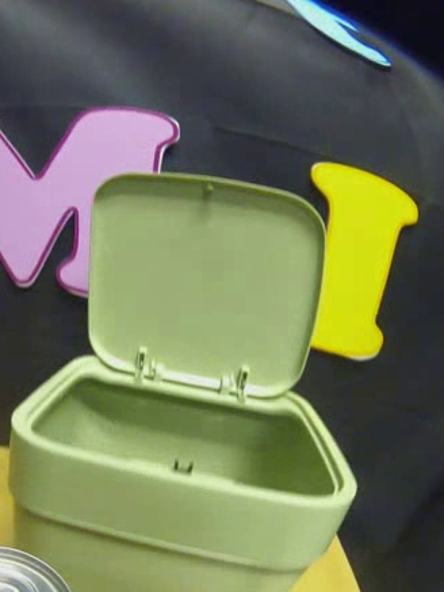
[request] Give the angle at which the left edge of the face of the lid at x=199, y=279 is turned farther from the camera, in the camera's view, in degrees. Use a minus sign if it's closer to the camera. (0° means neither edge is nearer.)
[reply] 4
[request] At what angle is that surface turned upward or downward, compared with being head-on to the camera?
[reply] 5° down
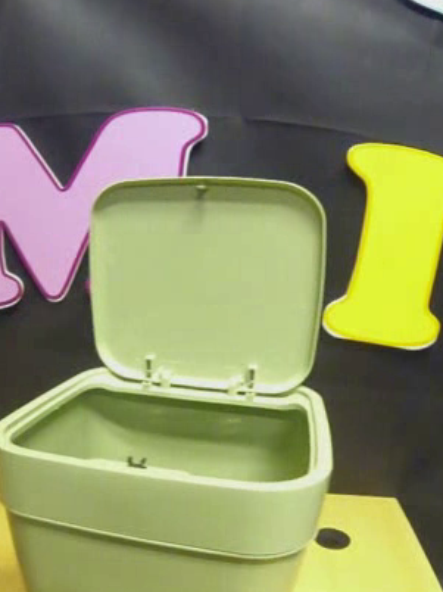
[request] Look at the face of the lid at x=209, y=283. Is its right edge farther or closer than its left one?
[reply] Closer
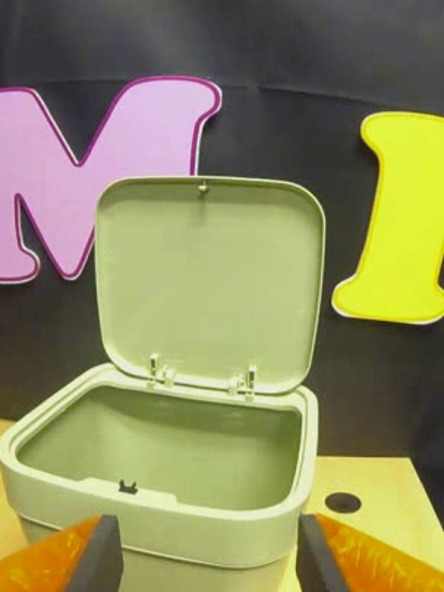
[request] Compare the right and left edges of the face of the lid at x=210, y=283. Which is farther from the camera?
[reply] Left
